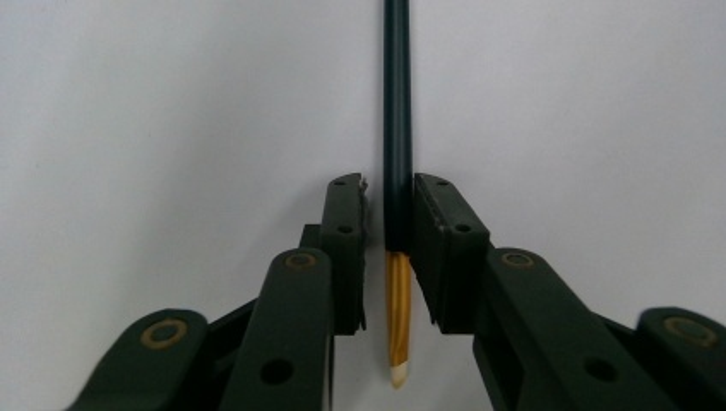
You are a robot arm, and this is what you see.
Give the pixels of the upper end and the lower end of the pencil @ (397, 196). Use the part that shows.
(396, 0) and (398, 387)
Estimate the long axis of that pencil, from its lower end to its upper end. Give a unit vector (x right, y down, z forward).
(-0.01, -1.00, -0.09)
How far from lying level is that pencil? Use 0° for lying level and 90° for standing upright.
2°
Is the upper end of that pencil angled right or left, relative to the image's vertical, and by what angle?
0°
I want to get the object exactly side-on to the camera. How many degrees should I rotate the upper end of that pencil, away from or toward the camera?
Turn it away from the camera by 5°
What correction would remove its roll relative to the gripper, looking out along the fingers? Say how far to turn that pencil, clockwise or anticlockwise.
Turn it clockwise by 1°
